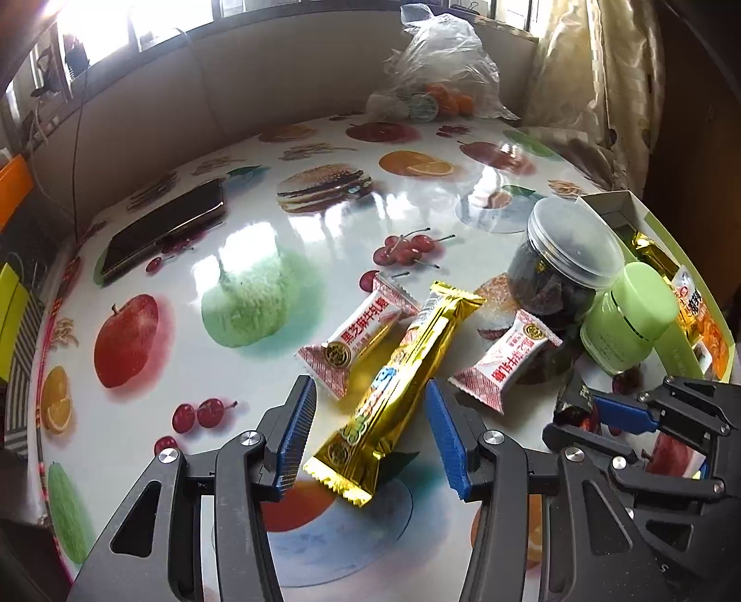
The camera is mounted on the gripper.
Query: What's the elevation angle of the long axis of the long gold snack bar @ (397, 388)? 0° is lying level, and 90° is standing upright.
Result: 3 deg.
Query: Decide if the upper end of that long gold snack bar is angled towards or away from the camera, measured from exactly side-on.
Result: Away from the camera.
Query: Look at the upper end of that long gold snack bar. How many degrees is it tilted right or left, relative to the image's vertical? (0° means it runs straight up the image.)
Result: 31 deg right.
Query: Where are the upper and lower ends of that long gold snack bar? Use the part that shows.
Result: (457, 283) and (331, 489)
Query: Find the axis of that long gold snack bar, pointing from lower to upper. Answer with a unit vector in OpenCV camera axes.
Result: (0.53, -0.72, 0.44)
